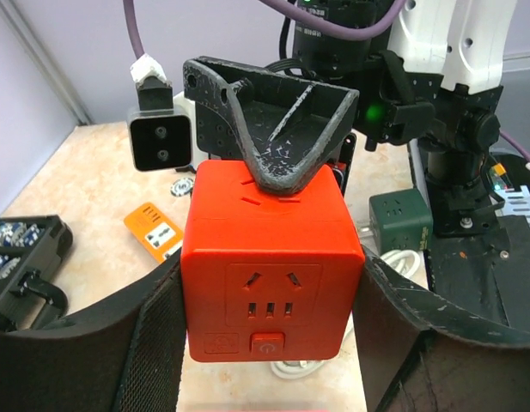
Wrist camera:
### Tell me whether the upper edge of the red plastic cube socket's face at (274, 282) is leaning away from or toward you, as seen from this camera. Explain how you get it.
Normal (right, down, forward): x=0.05, y=0.50, z=-0.86
Result: toward

